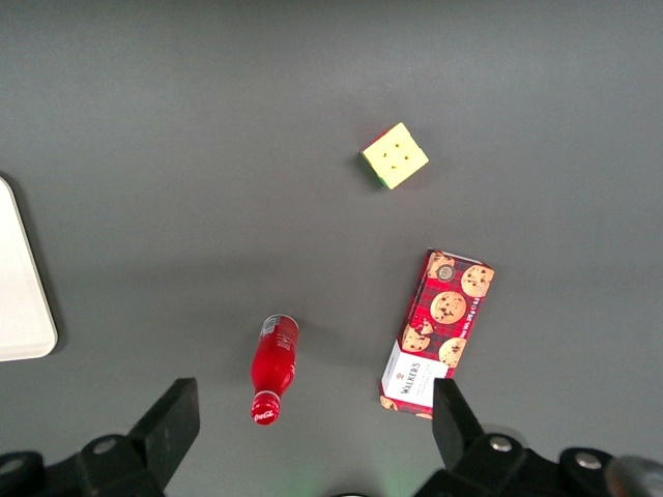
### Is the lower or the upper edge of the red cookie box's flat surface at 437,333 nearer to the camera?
The upper edge

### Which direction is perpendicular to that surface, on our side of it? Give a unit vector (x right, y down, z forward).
x=-0.01, y=0.24, z=-0.97

